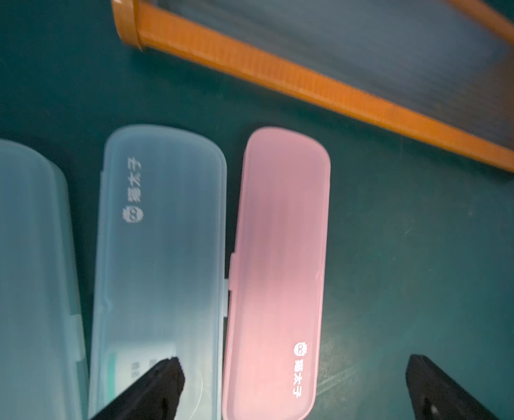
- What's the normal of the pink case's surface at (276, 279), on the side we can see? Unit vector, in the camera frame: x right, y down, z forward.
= (0.20, -0.11, -0.97)
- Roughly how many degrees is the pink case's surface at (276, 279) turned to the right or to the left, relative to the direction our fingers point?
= To the right by 24°
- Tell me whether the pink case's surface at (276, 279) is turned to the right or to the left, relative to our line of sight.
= To the right
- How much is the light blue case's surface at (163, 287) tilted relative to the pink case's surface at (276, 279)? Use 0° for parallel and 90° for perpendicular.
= 5°
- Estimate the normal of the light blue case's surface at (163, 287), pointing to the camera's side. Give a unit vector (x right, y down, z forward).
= (0.22, -0.02, -0.97)
